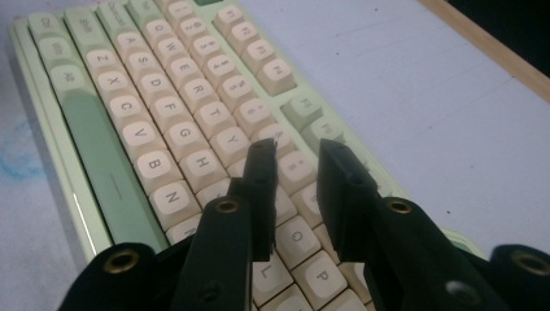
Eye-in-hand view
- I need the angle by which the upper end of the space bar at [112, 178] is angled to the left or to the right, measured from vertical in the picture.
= 23° to the left.
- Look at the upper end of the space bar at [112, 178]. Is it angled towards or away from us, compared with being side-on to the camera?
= Away from us.
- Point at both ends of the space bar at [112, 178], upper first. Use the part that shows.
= [76, 94] and [147, 257]
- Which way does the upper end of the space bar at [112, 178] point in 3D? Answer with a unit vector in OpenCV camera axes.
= x=-0.55, y=-0.76, z=0.36
